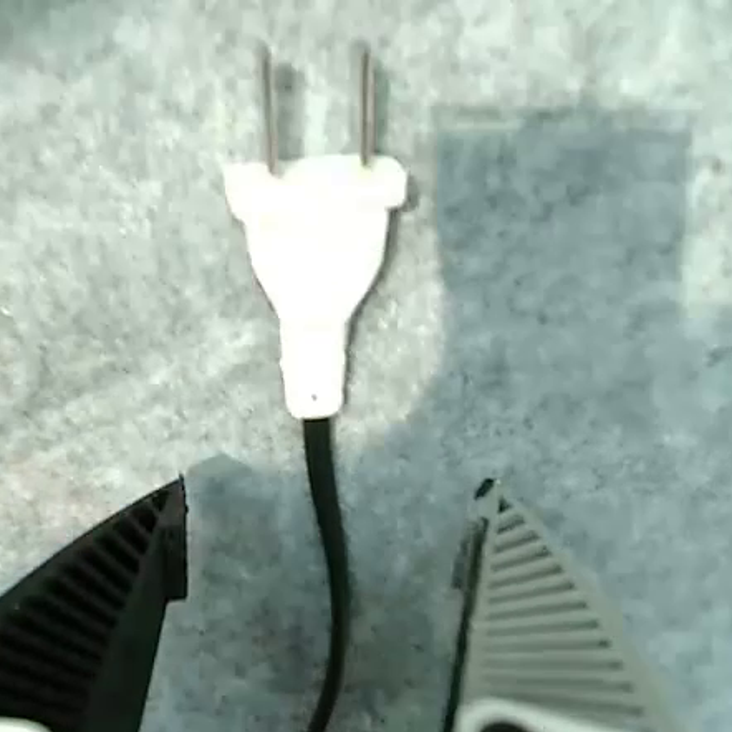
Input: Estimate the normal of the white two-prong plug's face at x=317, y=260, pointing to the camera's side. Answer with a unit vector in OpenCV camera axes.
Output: (0.19, 0.43, -0.88)
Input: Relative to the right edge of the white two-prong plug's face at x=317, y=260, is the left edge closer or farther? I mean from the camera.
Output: closer
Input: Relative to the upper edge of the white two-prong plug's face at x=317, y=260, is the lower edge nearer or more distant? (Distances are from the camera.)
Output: more distant
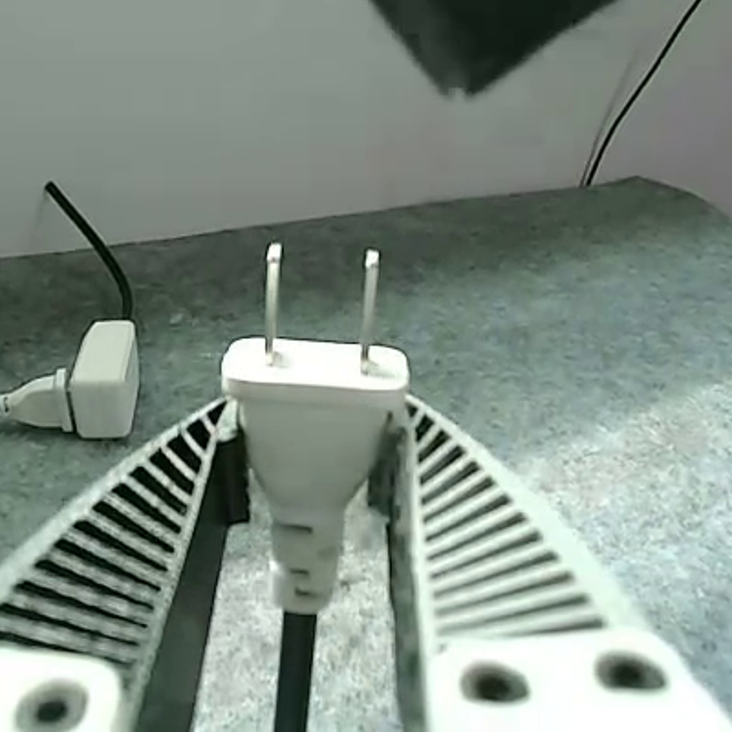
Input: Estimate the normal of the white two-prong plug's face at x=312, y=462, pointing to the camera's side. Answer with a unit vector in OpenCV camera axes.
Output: (-0.03, 0.59, -0.81)
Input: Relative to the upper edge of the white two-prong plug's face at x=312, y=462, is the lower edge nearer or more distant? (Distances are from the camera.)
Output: more distant
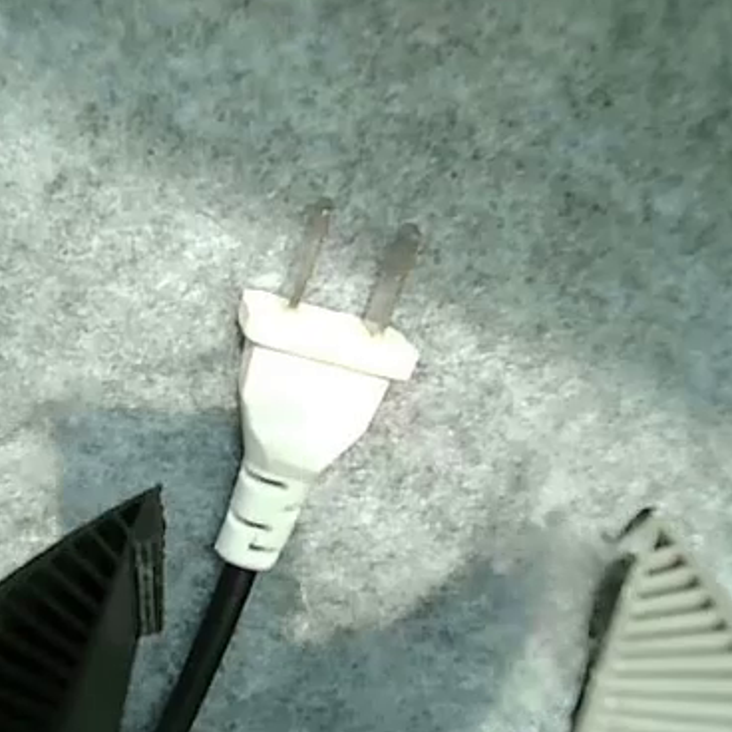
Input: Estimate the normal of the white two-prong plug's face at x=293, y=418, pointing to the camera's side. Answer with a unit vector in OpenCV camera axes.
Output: (0.21, 0.22, -0.95)
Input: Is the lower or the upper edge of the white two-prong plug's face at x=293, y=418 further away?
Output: lower
